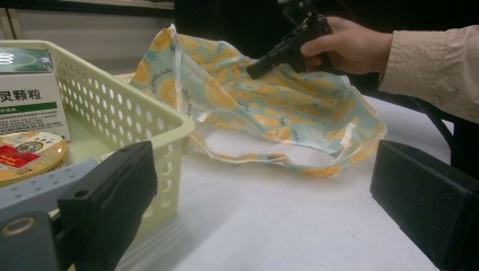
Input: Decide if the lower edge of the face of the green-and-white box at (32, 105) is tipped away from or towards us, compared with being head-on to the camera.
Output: Away.
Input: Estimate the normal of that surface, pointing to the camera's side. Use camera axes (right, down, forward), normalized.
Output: [0.61, 0.43, -0.66]
